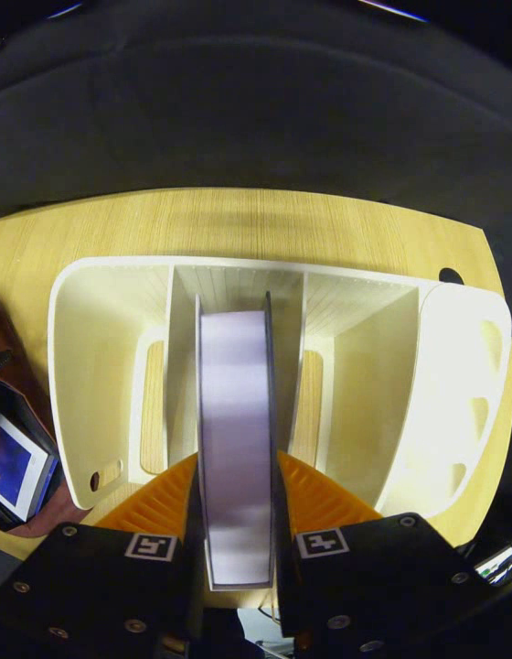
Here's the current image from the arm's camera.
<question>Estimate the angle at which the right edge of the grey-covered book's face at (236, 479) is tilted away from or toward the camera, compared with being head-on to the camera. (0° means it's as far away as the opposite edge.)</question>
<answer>2° away</answer>
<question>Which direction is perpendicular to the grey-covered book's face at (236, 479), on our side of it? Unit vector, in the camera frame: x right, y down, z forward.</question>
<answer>(0.09, -0.31, -0.95)</answer>
